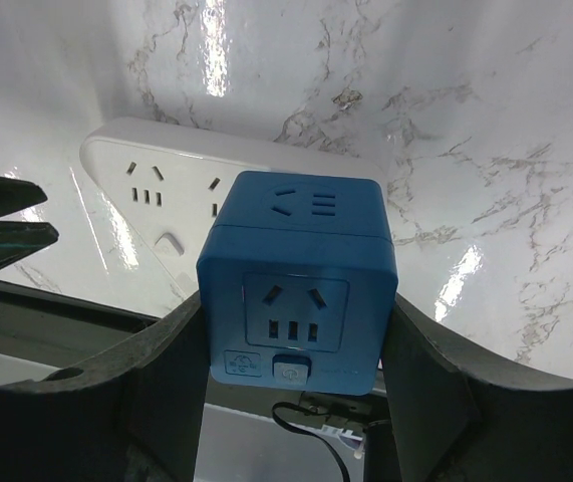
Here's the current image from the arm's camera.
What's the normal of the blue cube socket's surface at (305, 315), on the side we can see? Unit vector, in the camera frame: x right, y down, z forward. [-0.09, 0.53, -0.84]
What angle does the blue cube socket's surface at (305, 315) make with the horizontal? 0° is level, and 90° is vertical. 13 deg
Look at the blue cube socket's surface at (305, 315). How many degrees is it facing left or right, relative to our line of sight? Left by 4 deg
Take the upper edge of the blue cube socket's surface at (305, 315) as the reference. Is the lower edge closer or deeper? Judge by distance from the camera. Deeper
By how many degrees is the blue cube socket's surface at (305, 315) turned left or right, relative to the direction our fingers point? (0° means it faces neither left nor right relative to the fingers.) Left by 4 deg
